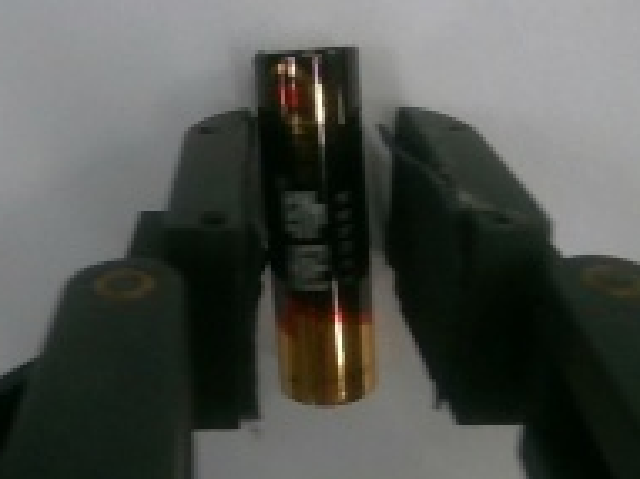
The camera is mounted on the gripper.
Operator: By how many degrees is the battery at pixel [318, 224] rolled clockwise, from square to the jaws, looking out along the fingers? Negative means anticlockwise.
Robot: -4
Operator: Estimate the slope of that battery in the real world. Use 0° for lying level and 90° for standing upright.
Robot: 0°
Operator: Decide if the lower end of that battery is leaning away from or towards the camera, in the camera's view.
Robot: away
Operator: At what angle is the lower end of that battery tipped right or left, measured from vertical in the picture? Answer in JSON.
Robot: {"direction": "right", "degrees": 3}
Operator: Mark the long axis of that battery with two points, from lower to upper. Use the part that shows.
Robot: [327, 404] and [308, 49]
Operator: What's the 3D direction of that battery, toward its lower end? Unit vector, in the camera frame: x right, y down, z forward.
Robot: (0.05, 0.96, 0.27)
